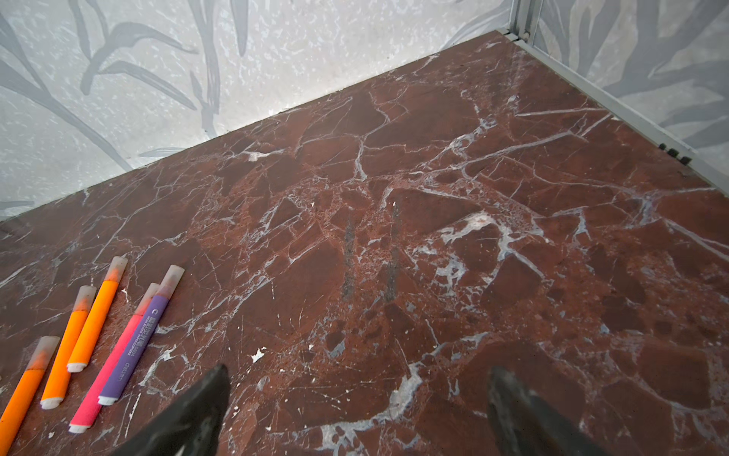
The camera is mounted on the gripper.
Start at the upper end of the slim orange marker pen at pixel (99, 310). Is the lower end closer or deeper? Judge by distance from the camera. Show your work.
Ends: lower (73, 372); upper (121, 257)
Axis, upper to lower (right, down, forward): (0.21, 0.76, -0.62)
Result: closer

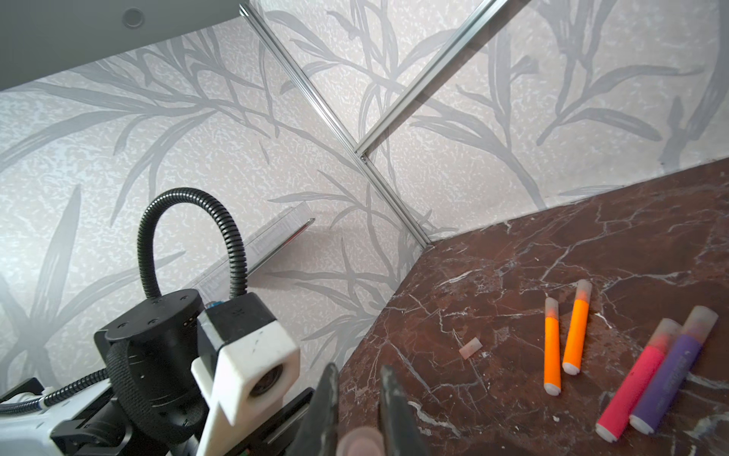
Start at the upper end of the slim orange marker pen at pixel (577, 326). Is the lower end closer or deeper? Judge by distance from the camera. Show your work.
Ends: lower (569, 374); upper (585, 279)
Axis, upper to lower (right, down, forward): (-0.58, 0.60, -0.55)
Result: closer

